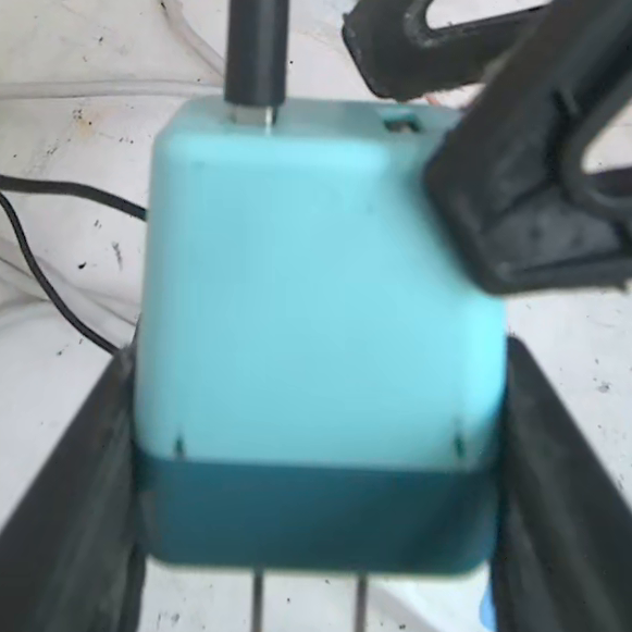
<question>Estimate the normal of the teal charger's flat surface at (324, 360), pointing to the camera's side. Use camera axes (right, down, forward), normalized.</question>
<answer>(0.00, 0.36, -0.93)</answer>
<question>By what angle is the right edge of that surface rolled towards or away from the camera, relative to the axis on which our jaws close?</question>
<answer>1° towards the camera</answer>
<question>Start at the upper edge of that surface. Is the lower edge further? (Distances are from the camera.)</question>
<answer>Yep</answer>
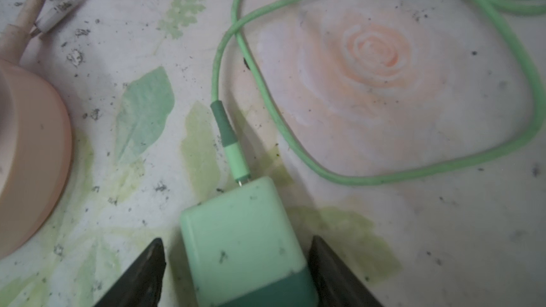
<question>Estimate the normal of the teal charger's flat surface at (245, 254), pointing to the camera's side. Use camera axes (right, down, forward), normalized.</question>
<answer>(0.12, -0.13, -0.98)</answer>
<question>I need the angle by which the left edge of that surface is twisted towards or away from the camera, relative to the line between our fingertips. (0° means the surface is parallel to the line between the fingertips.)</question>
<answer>3° away from the camera</answer>
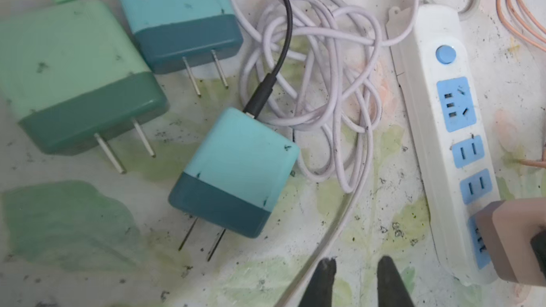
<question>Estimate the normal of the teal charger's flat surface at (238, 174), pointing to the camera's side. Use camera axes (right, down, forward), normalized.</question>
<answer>(0.19, -0.02, -0.98)</answer>
